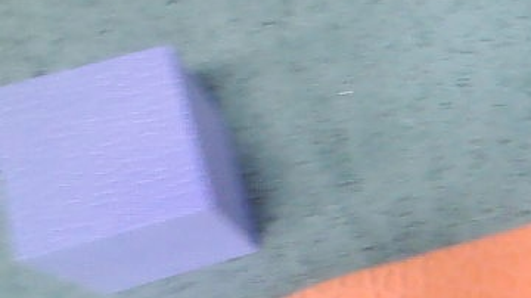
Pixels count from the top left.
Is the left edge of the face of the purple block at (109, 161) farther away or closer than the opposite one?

farther away

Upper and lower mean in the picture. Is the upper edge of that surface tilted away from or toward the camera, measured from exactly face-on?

away

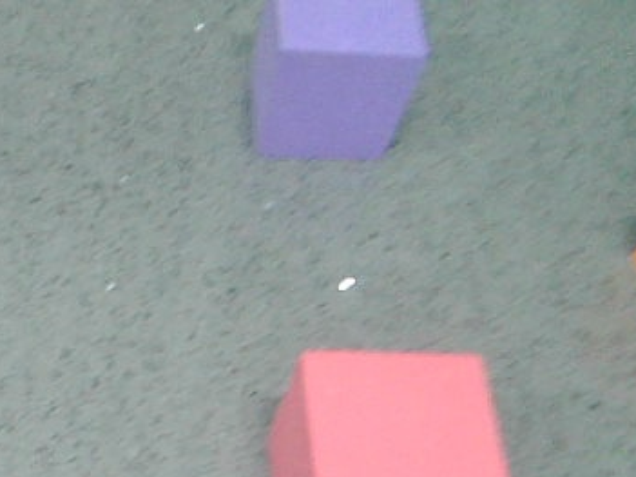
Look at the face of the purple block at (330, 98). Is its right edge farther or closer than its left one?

farther

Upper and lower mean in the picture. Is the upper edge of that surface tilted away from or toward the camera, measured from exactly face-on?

toward

